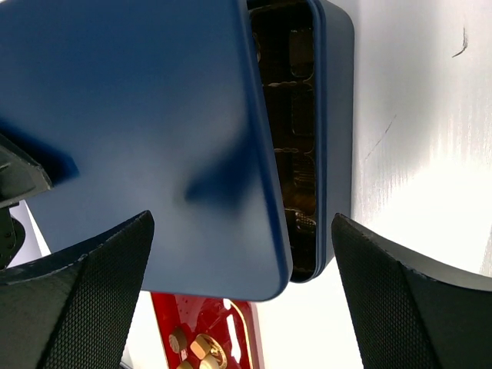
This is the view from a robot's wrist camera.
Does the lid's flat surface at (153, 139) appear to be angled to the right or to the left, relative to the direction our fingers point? Left
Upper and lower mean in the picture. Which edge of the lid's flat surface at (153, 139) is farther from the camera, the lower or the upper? Lower
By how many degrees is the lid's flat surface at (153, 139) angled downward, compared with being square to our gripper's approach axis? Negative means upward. -26
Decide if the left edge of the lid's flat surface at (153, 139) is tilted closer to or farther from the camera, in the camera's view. Farther
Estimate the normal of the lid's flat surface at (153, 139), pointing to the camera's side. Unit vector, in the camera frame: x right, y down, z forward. [-0.36, 0.38, -0.85]
